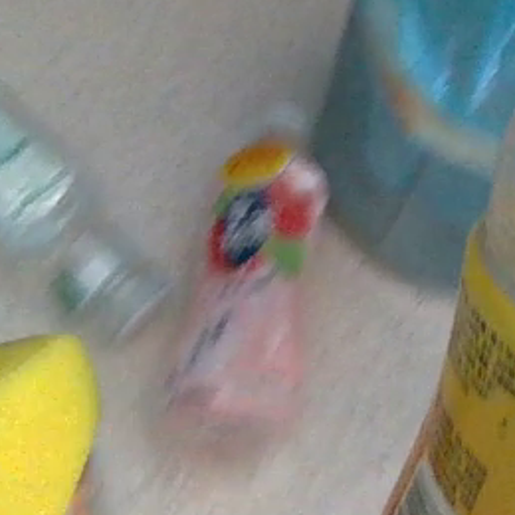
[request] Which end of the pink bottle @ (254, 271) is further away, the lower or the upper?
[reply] upper
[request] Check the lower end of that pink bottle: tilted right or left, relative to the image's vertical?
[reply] left
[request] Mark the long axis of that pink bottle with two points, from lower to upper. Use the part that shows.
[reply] (224, 432) and (282, 123)
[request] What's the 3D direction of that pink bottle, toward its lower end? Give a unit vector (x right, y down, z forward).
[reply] (-0.14, 0.86, -0.48)
